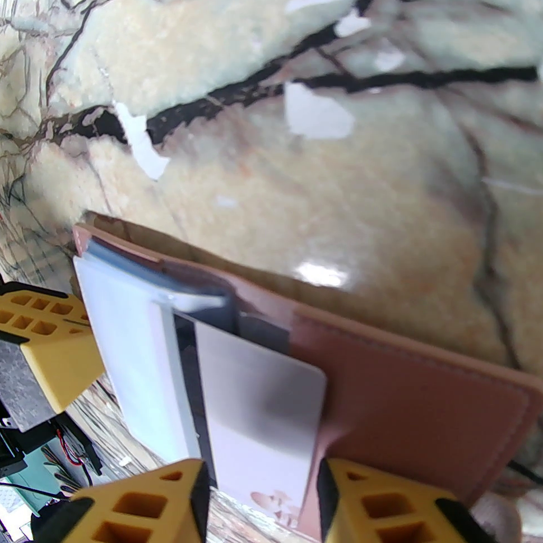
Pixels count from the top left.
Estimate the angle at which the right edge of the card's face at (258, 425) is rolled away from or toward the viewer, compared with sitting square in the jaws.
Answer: 30° toward
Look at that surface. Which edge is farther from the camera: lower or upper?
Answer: lower
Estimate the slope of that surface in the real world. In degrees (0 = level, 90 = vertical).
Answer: 5°
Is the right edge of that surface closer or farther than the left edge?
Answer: closer
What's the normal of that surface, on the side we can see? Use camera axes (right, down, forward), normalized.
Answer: [-0.49, 0.36, -0.79]
